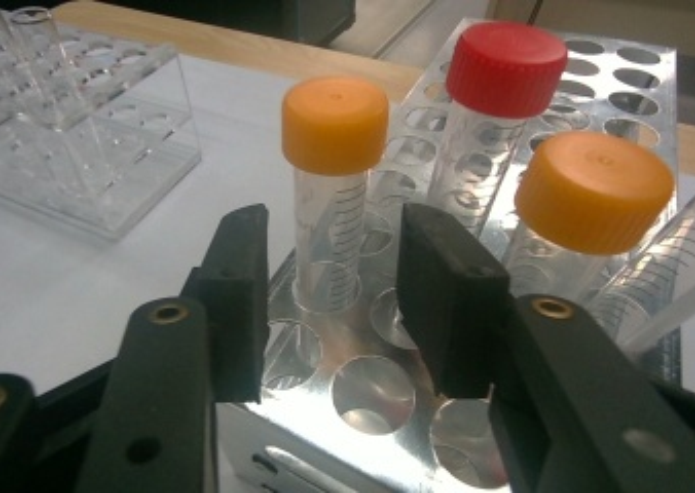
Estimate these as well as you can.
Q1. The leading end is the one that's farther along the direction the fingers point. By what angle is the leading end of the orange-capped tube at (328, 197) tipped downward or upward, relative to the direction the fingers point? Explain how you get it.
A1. Ends: lower (324, 310); upper (332, 78)
Axis, upper to lower (right, down, forward): x=-0.06, y=0.67, z=0.74
Fingers: x=-0.10, y=-0.31, z=0.95
Result: 60° down

